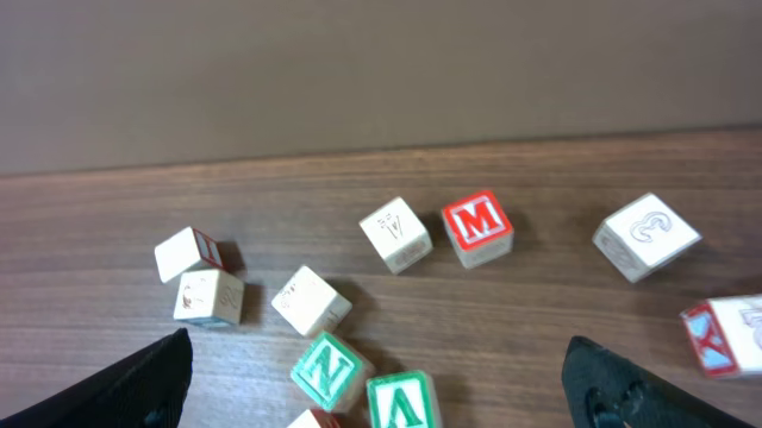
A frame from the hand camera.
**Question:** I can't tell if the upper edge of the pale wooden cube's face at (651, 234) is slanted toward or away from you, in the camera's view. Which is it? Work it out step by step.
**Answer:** Normal (right, down, forward): (-0.22, -0.43, -0.88)
Result: Away

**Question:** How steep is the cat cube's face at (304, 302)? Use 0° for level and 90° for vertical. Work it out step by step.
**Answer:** Normal (right, down, forward): (-0.23, -0.42, -0.88)
Up: (-0.23, -0.44, -0.87)
Result: 2°

